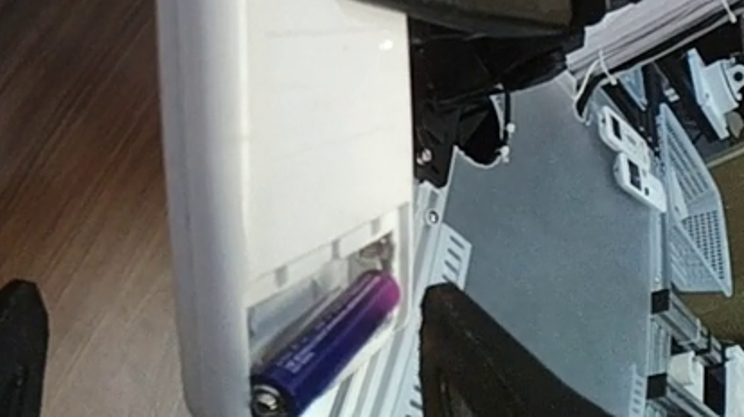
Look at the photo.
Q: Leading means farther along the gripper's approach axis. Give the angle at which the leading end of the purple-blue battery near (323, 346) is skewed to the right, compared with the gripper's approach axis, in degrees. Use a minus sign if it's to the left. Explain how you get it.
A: Ends: right (392, 278); left (251, 411)
Axis, left to right (right, down, forward): [0.46, -0.38, 0.80]
Fingers: [-0.19, -0.69, 0.70]
Result: 41
